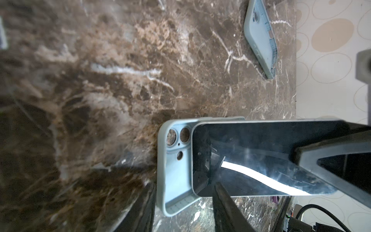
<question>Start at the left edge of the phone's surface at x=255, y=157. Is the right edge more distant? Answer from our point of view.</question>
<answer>yes</answer>
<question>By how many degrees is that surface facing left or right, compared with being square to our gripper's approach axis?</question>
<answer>3° right</answer>
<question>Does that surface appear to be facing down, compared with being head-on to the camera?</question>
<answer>yes</answer>
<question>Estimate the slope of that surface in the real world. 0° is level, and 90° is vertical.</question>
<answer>38°</answer>
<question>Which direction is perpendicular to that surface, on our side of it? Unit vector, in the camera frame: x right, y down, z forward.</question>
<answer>(0.08, 0.16, -0.98)</answer>
